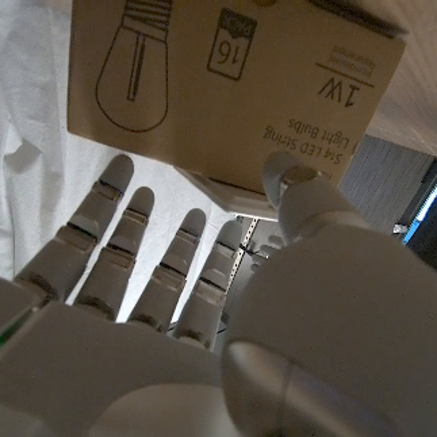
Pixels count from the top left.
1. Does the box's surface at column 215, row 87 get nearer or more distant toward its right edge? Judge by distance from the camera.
more distant
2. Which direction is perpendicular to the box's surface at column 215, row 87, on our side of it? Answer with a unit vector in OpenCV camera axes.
[0.17, 0.36, -0.92]
